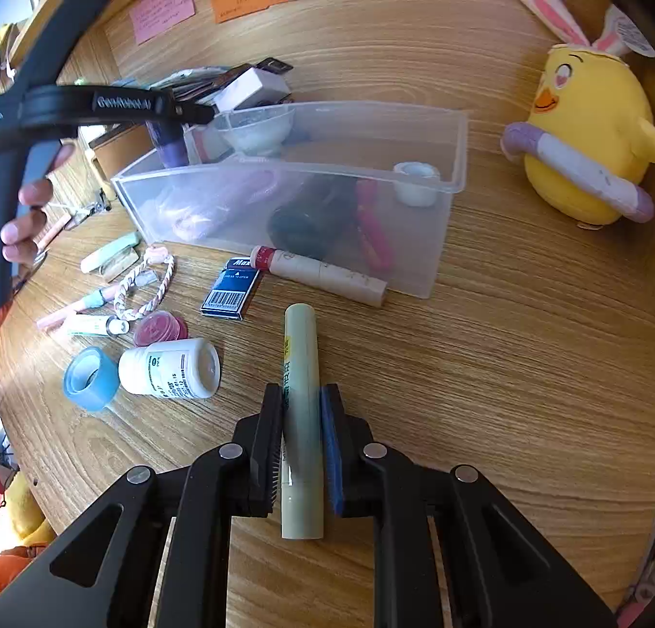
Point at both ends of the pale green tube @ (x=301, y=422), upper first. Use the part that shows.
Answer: (x=298, y=303) and (x=303, y=539)
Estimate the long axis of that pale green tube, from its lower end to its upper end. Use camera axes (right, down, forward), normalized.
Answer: [-0.07, -0.81, 0.59]
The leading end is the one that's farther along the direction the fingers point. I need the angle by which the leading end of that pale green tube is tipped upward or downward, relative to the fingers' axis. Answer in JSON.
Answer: {"direction": "up", "degrees": 40}
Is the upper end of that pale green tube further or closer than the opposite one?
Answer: further
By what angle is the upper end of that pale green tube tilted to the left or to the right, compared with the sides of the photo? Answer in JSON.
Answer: {"direction": "left", "degrees": 1}
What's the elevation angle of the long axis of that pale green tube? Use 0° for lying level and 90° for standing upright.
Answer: 4°
